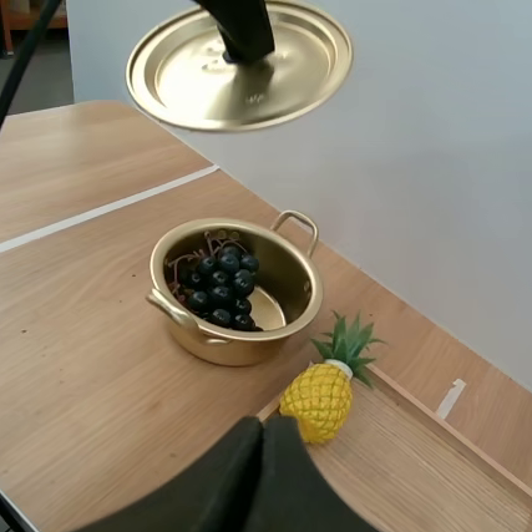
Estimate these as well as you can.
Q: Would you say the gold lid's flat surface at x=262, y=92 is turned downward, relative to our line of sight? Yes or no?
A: no
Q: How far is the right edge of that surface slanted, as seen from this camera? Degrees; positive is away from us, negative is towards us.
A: -4
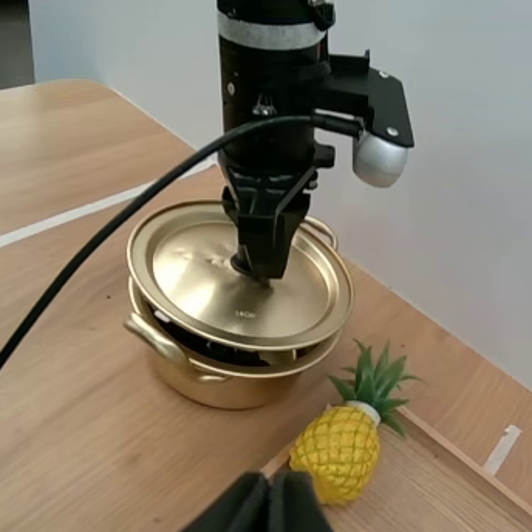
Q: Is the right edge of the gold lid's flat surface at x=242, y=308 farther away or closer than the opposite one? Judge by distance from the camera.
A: farther away
